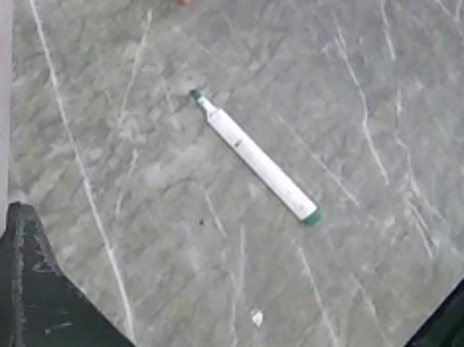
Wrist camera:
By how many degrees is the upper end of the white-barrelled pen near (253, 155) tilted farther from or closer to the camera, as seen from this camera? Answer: 6° closer
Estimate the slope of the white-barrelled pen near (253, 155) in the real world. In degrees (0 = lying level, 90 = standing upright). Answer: 1°
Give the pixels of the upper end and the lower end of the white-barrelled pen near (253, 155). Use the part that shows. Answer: (192, 91) and (316, 222)
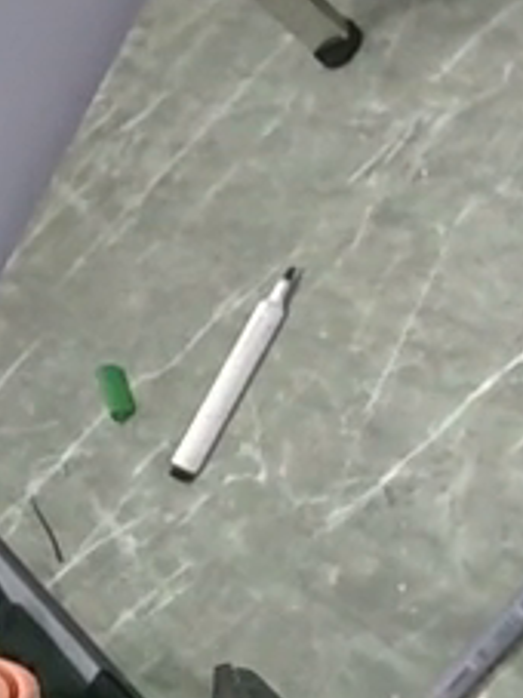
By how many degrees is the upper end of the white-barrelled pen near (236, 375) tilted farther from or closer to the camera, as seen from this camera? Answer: 2° closer
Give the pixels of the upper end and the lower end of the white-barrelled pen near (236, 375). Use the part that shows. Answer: (295, 268) and (179, 479)
